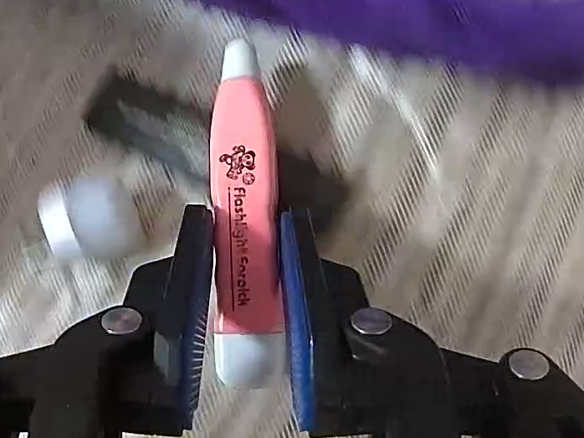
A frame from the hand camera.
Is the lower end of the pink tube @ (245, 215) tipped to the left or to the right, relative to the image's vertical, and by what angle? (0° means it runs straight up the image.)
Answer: Right by 1°
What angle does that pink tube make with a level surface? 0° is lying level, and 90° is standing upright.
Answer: 8°
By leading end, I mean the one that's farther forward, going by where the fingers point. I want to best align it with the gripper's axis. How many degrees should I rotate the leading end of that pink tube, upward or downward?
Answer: Turn it down by 61°
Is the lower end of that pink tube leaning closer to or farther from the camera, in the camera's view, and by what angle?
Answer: 0°
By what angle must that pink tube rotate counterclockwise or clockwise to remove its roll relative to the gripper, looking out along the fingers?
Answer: Turn it CW by 1°
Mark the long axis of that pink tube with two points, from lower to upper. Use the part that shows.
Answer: (248, 388) and (243, 40)
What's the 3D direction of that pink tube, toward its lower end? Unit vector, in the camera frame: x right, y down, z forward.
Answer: x=0.02, y=1.00, z=0.01
